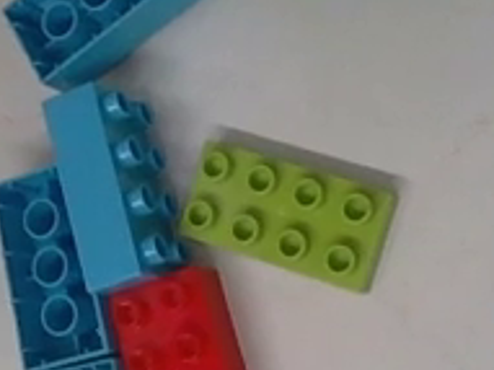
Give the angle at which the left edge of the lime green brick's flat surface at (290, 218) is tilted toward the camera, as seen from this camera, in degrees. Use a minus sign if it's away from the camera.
-19

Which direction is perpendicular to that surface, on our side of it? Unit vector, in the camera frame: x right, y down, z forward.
[-0.36, -0.13, -0.92]

